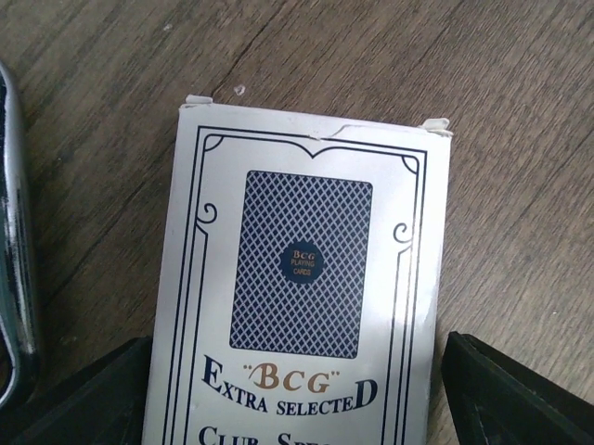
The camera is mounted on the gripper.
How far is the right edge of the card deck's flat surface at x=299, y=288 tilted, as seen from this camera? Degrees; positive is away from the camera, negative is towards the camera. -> 3
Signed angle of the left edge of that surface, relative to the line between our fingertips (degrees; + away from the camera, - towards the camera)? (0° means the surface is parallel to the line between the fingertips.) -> -3
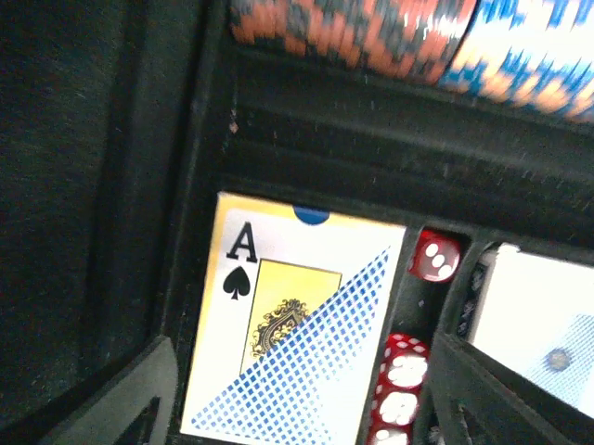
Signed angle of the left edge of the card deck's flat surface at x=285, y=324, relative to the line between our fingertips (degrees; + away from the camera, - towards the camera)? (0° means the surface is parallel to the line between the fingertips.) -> -1
